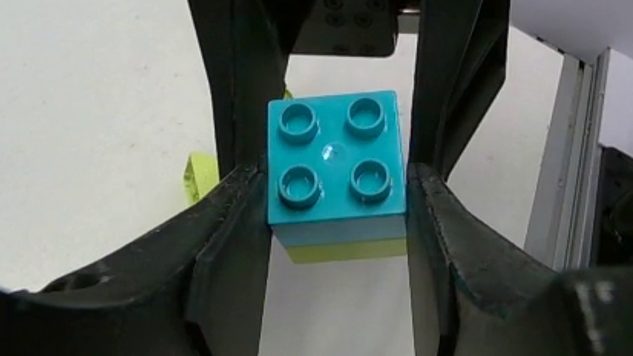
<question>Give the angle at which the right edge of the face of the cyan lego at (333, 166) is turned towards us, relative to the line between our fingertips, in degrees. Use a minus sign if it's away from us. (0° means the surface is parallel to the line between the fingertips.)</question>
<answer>3</answer>
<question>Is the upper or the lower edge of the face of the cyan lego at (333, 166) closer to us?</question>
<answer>Lower</answer>
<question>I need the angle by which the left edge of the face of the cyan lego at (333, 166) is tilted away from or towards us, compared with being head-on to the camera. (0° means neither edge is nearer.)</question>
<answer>7 degrees away</answer>
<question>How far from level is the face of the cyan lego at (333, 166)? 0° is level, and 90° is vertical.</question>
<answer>28 degrees</answer>
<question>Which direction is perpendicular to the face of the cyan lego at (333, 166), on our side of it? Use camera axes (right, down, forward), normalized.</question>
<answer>x=-0.14, y=-0.37, z=-0.92</answer>
